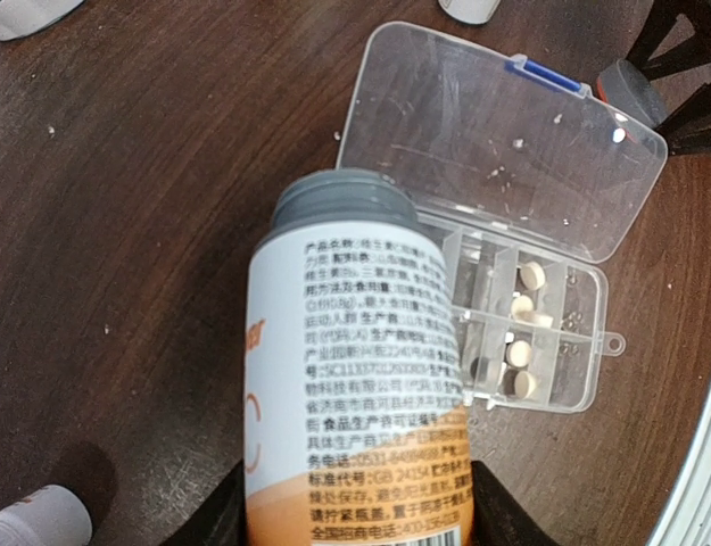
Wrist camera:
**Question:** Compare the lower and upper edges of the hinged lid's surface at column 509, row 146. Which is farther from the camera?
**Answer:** the lower edge

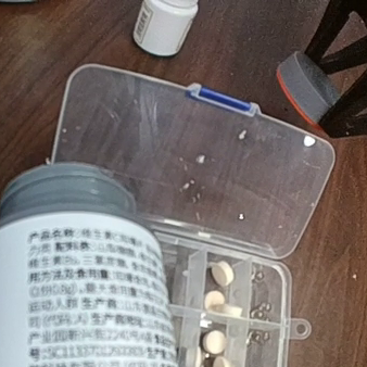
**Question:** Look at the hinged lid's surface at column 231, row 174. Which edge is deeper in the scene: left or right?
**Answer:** the right edge

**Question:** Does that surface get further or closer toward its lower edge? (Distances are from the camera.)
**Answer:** further

